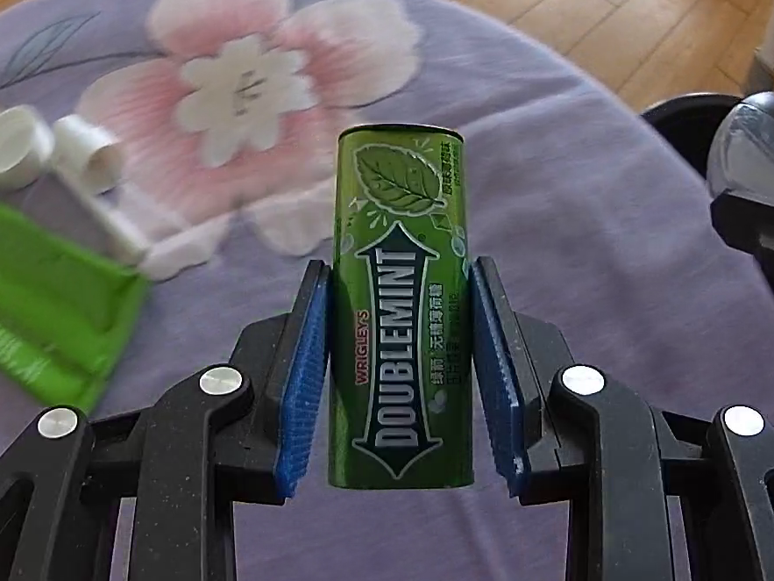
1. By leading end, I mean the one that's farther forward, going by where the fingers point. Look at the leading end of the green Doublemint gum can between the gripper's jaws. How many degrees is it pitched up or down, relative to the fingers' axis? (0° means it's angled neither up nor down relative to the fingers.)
Up by 49 degrees.
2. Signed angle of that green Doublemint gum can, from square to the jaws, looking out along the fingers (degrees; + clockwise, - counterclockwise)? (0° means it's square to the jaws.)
0
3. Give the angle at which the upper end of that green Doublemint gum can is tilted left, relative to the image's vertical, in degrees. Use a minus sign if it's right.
0
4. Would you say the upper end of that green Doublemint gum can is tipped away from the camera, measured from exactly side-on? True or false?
True.
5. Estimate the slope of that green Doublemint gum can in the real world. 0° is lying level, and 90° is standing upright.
6 degrees.
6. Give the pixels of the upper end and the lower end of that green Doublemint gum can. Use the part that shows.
(400,125) and (402,491)
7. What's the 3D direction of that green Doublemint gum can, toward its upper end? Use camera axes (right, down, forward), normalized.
[0.00, -0.98, 0.18]
